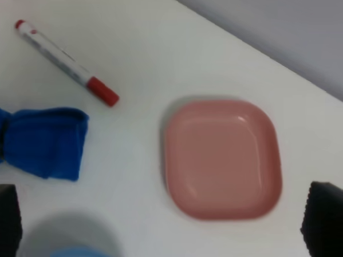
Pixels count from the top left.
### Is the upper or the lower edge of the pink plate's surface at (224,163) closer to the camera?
lower

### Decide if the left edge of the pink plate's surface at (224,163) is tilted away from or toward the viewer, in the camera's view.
toward

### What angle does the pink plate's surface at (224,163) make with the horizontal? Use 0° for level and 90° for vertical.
1°

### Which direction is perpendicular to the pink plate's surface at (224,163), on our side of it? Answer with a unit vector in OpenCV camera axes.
(0.18, -0.25, -0.95)

